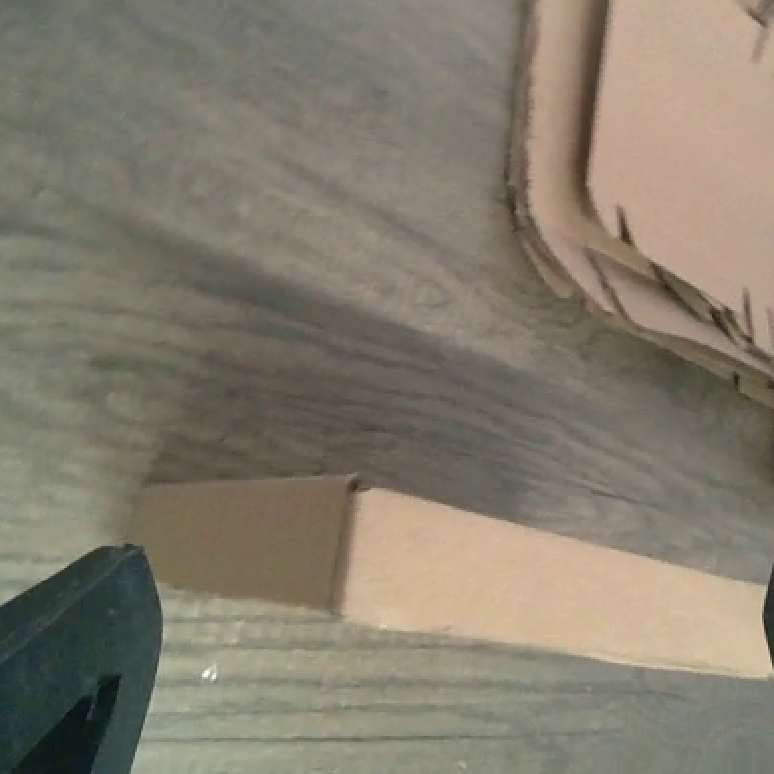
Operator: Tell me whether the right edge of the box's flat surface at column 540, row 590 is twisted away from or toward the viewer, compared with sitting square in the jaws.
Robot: away
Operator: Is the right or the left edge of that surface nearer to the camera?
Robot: left
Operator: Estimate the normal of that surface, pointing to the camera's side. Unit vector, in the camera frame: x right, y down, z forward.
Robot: (0.61, -0.20, -0.77)
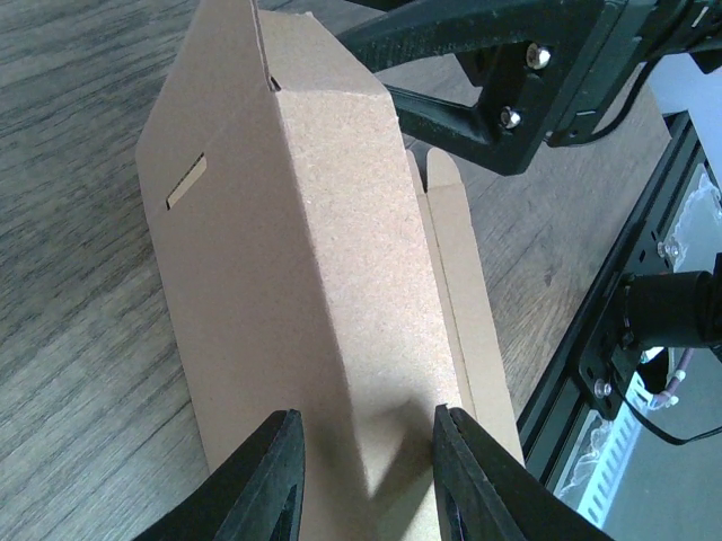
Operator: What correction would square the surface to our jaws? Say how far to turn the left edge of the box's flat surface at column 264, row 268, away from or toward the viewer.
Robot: turn it toward the viewer by 51 degrees
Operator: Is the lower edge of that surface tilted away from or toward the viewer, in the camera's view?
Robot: away
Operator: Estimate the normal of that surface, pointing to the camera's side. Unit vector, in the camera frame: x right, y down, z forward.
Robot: (-0.79, 0.19, -0.59)
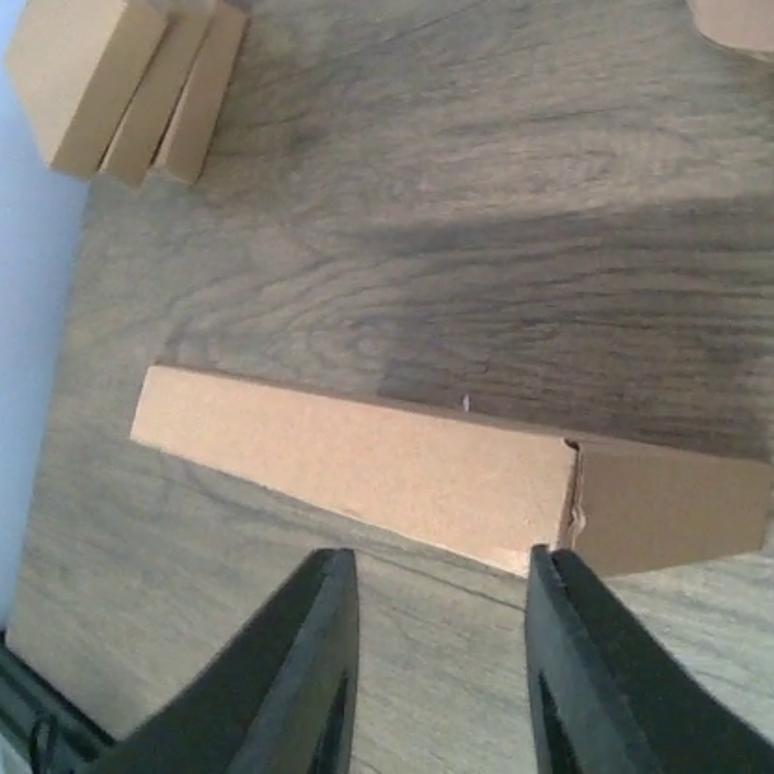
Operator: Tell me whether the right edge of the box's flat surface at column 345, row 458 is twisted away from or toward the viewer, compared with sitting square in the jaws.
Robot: toward
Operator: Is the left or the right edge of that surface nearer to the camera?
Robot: right
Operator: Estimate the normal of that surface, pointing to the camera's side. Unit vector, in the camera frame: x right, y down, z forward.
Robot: (-0.68, -0.19, -0.71)
